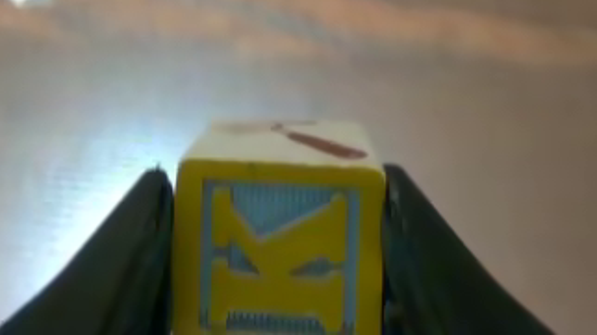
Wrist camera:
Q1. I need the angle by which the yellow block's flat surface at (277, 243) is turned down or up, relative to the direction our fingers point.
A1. Up by 32 degrees

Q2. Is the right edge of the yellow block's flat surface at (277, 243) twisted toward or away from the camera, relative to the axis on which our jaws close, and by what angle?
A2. Toward by 1 degree

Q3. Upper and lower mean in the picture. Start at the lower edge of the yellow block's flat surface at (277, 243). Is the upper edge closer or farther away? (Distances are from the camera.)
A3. Closer

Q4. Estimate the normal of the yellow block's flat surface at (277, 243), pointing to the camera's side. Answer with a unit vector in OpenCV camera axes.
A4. [0.02, 0.14, -0.99]

